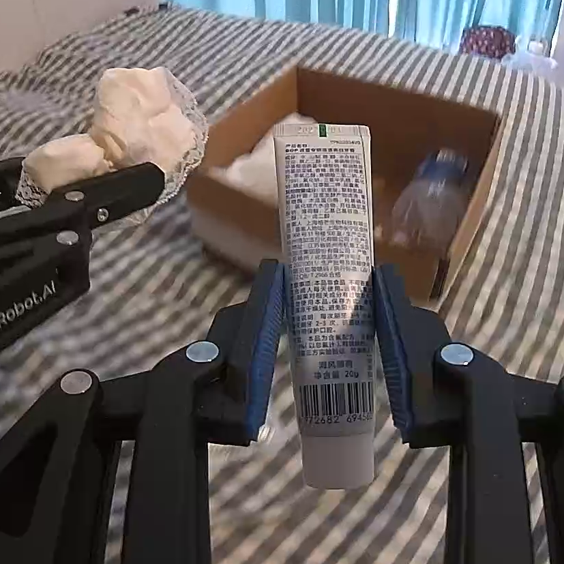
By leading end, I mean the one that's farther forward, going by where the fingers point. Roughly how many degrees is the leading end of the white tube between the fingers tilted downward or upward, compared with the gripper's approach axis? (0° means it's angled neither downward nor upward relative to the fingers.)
58 degrees up
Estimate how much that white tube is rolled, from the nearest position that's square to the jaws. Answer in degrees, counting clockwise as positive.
-4
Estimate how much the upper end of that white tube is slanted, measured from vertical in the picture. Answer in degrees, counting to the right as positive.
-3
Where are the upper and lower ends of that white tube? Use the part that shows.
321,121 and 341,488
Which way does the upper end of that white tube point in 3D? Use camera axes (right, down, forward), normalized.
x=-0.03, y=-1.00, z=0.03
